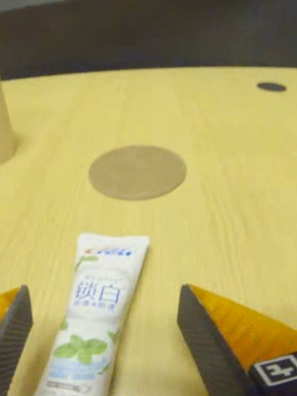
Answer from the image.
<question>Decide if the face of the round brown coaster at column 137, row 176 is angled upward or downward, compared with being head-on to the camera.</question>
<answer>upward</answer>
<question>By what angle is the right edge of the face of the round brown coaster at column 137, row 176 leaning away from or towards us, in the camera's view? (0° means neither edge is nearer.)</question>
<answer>5 degrees towards us</answer>
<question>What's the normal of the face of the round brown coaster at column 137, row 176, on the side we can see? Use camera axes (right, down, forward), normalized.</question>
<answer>x=-0.02, y=-0.75, z=-0.66</answer>
